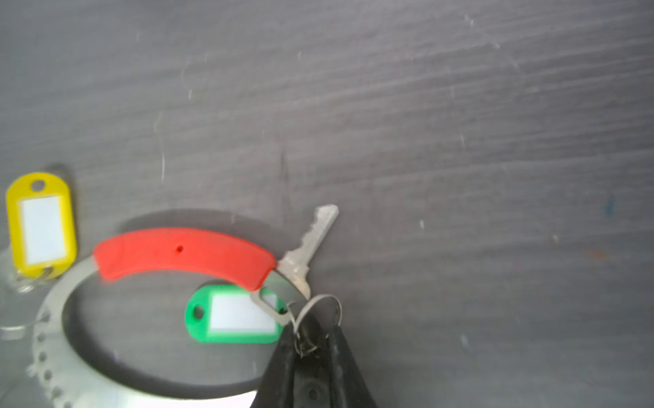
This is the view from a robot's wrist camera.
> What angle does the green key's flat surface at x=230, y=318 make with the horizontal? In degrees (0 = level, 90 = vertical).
2 degrees.
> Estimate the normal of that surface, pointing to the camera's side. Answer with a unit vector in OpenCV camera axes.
[0.01, -0.16, -0.99]
